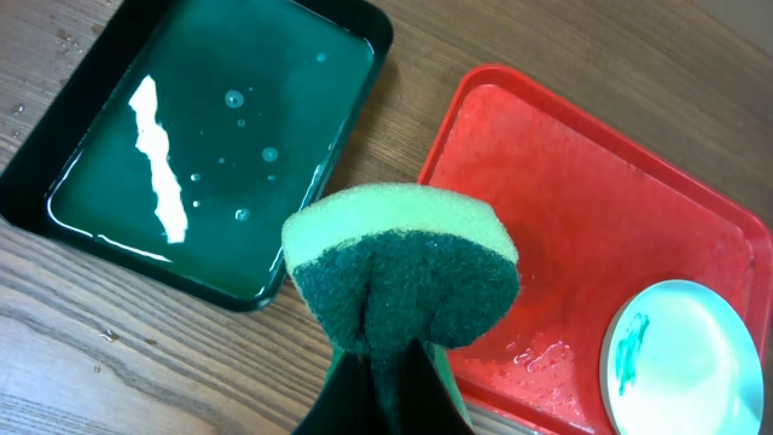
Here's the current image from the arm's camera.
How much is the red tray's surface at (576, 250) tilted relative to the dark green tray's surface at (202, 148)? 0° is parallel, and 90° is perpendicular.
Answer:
1°
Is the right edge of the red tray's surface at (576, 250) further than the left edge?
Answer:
Yep
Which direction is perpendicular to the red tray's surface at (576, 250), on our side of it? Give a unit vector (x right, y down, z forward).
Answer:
[0.24, -0.16, -0.96]
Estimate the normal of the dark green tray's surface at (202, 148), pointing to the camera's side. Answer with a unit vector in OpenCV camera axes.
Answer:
[0.24, -0.17, -0.96]
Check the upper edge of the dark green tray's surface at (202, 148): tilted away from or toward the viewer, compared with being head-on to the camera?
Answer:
Away
